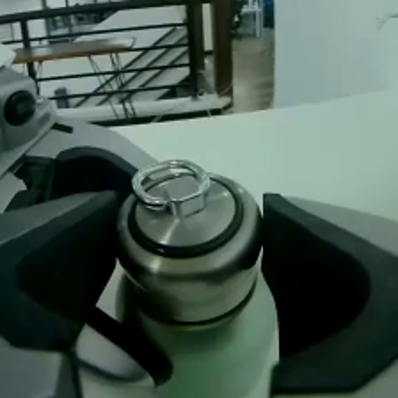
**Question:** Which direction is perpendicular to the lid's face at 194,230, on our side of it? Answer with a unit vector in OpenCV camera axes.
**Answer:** (0.05, -0.55, -0.83)

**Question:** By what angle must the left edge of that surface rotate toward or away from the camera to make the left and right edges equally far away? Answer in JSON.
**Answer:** {"turn": "away", "degrees": 3}

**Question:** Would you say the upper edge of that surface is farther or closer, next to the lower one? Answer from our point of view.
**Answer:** Farther.

